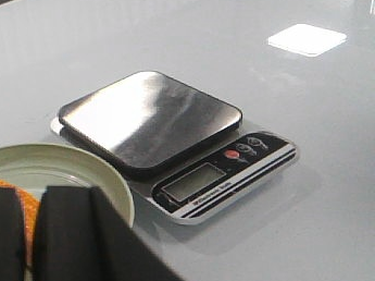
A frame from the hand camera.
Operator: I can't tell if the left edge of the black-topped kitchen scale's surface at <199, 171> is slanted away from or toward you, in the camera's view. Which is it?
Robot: Toward.
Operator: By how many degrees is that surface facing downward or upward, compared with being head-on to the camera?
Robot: Up by 48°.
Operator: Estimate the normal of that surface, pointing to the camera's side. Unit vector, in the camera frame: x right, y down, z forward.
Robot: [0.08, -0.78, -0.63]
